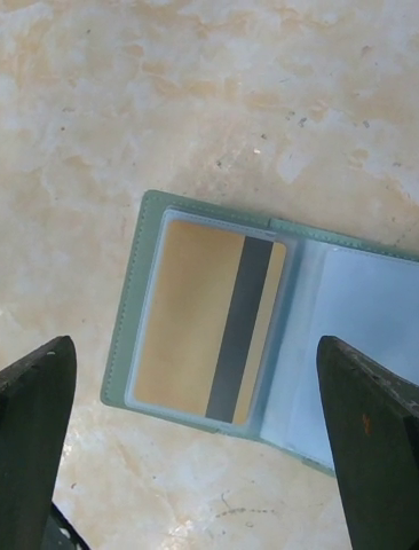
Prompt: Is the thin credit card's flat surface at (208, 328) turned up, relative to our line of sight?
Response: No

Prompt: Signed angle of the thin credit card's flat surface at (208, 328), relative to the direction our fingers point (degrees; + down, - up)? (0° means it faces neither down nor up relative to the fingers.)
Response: -44

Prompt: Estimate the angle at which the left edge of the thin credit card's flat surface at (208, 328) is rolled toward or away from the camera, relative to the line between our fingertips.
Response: 4 degrees away

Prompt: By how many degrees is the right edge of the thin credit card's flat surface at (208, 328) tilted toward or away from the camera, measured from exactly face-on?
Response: 3 degrees toward

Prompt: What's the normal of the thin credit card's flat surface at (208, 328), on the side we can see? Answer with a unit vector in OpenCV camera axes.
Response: (-0.06, 0.09, -0.99)

